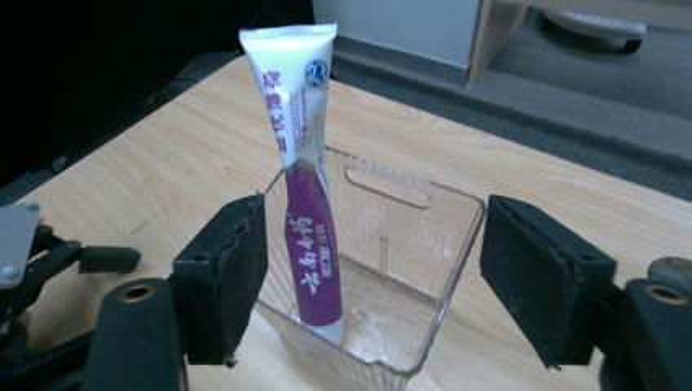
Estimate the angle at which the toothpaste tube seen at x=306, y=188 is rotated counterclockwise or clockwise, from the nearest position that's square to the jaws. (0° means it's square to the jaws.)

CCW by 4 degrees

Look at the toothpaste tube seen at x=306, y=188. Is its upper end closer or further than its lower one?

Closer

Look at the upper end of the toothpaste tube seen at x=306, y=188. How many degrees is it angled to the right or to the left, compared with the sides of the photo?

Left by 7 degrees

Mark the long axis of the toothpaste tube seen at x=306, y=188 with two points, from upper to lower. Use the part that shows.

x=287, y=26 and x=324, y=345

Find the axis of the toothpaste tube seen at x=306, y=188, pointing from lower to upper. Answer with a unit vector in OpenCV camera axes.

[-0.06, -0.92, -0.39]

